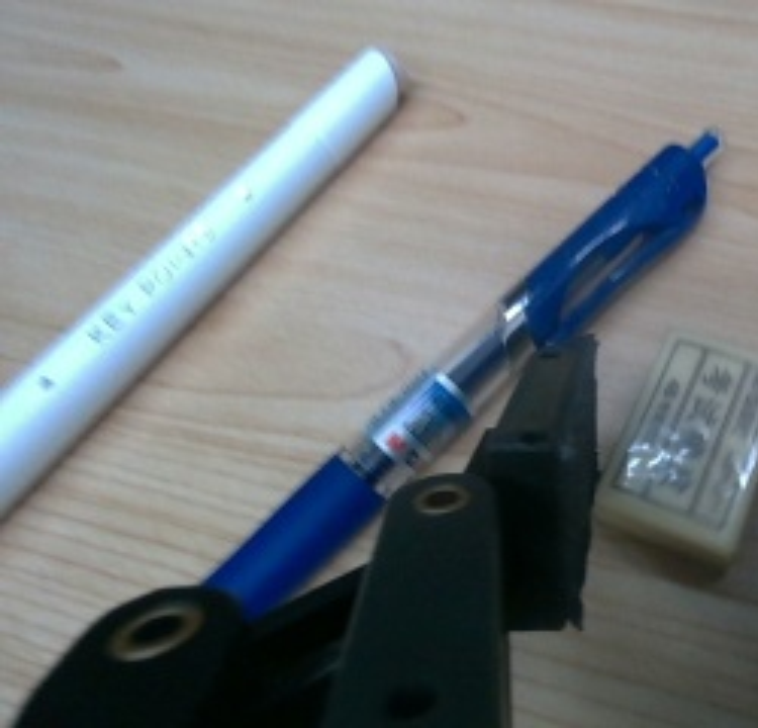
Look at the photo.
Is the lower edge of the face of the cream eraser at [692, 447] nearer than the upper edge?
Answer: yes
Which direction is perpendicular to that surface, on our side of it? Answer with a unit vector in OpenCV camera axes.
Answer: (-0.33, -0.50, -0.80)
